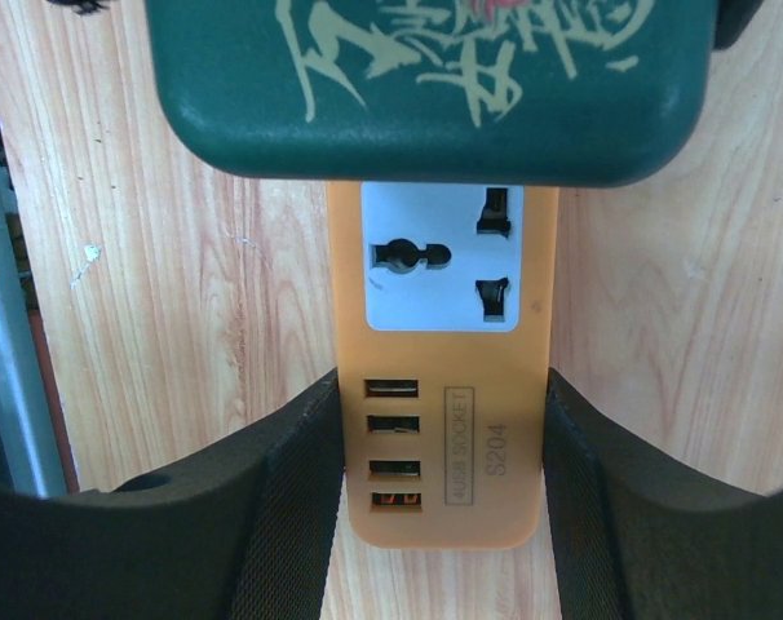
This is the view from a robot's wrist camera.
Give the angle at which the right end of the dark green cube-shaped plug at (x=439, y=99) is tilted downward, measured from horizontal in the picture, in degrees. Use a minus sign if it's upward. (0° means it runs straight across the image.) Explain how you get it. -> Ends: right (x=708, y=97); left (x=160, y=102)
Result: -1
